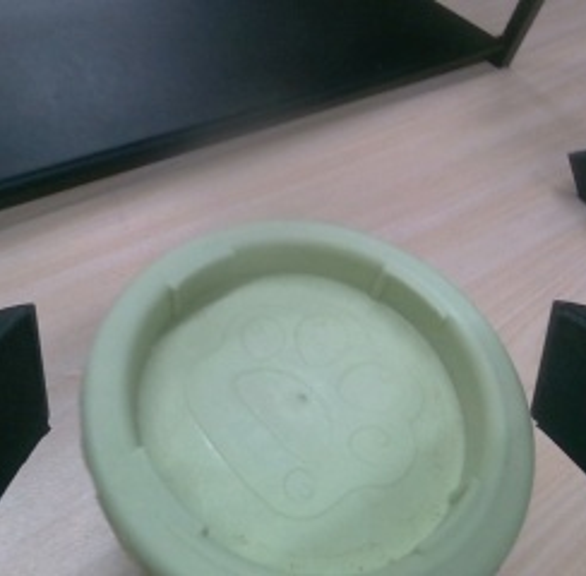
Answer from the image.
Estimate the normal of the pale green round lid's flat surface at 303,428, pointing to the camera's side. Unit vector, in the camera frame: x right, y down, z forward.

(0.16, -0.60, -0.79)

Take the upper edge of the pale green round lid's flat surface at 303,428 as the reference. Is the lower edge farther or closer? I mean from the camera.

Closer.

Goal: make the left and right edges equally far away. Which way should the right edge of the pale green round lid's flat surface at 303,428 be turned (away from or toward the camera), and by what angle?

Turn it toward the camera by 11°.

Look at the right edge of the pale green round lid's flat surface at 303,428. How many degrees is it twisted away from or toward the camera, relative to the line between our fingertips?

Away from the camera by 4°.

